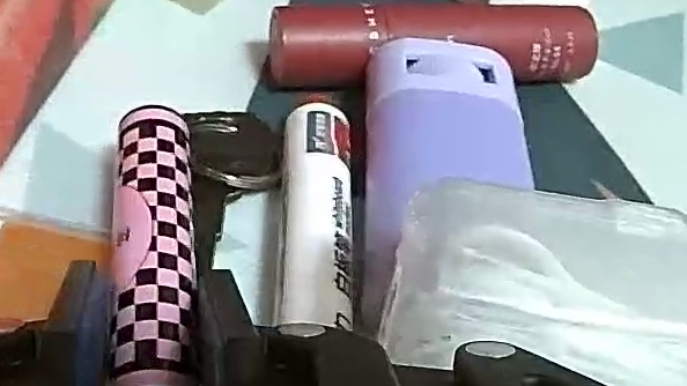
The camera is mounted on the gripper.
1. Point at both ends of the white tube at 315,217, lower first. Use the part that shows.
316,333 and 312,102
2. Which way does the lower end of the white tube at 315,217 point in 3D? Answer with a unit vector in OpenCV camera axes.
(0.04, 0.72, -0.69)
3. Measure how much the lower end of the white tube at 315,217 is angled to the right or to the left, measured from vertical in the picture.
right by 1°
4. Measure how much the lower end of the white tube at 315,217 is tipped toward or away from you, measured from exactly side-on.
toward by 43°
